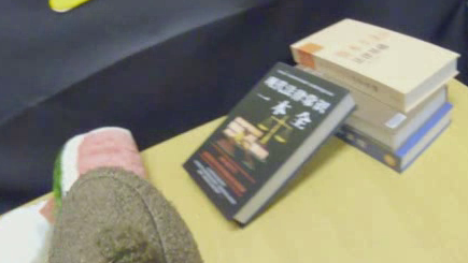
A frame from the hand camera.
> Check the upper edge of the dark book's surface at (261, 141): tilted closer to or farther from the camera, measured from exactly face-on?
farther
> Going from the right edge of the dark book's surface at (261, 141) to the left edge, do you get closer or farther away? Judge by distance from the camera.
farther away
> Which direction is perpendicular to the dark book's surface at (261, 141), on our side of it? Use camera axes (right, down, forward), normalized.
[-0.55, -0.47, -0.69]
